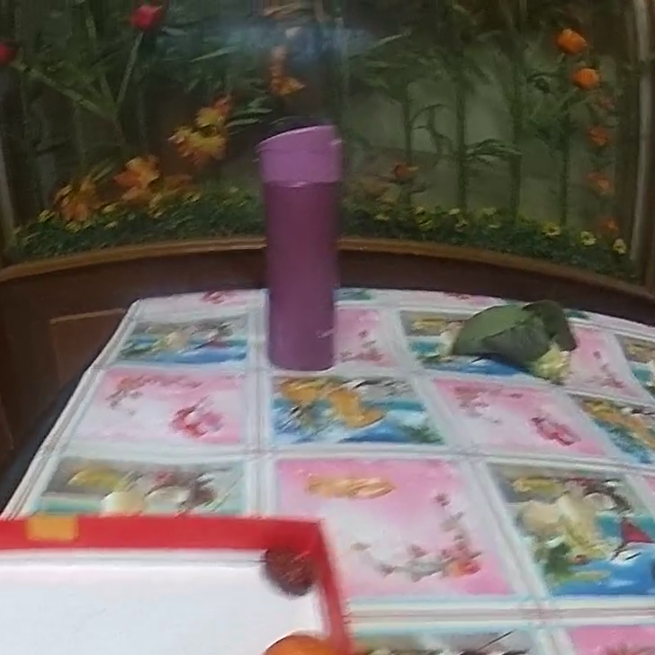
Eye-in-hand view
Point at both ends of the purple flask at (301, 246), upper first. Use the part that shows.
(299, 124) and (300, 370)
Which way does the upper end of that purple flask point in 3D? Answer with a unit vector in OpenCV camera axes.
x=0.05, y=-0.95, z=-0.31
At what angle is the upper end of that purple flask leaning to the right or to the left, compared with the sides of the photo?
0 degrees
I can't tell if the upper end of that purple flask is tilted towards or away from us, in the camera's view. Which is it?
towards
